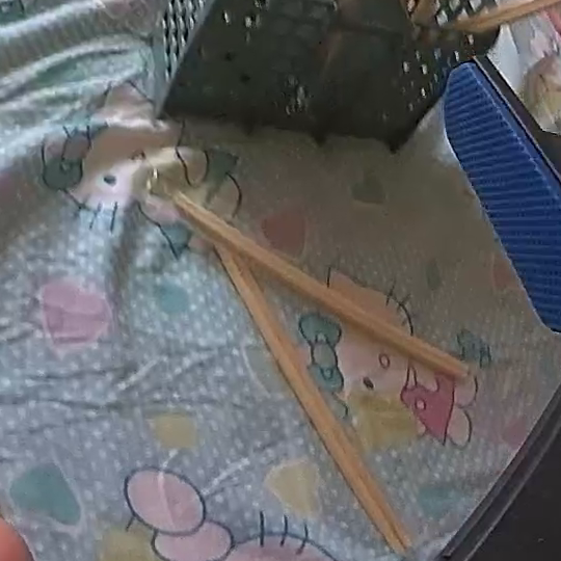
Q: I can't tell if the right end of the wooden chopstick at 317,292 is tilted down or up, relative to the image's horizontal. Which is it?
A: Down
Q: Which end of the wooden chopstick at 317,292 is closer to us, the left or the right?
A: Left
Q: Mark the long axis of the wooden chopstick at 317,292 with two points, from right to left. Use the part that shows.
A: 469,376 and 170,195
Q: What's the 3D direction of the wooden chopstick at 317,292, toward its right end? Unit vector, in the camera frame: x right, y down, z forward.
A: x=0.81, y=0.55, z=0.20
